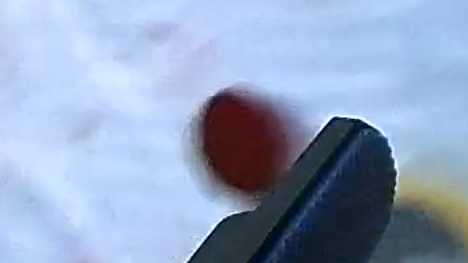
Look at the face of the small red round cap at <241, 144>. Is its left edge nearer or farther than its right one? Farther
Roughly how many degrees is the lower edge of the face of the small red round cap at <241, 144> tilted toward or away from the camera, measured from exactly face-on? 0°
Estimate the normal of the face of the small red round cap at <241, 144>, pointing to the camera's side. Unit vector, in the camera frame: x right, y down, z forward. x=-0.50, y=-0.01, z=-0.86
